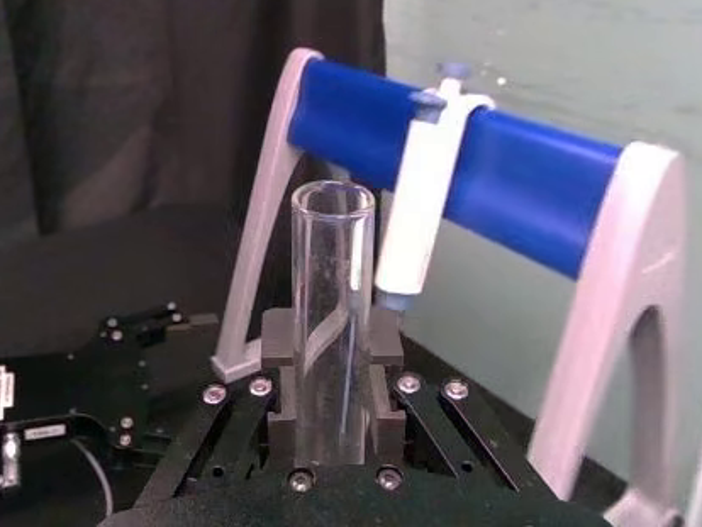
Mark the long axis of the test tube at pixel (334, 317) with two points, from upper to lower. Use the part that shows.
(335, 181) and (332, 467)
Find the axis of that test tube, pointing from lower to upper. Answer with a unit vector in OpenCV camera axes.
x=0.02, y=-0.92, z=-0.39
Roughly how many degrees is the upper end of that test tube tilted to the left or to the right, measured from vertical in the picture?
1 degree to the right
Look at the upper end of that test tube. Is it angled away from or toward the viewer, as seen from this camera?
Toward the viewer
